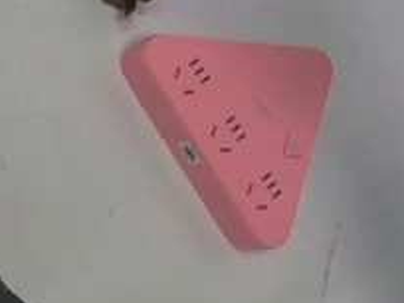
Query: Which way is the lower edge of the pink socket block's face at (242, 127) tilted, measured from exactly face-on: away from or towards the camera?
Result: Towards.
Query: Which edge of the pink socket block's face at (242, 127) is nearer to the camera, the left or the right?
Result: Left.
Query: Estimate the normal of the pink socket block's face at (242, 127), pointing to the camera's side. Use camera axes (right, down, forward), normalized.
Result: [0.54, -0.11, -0.83]
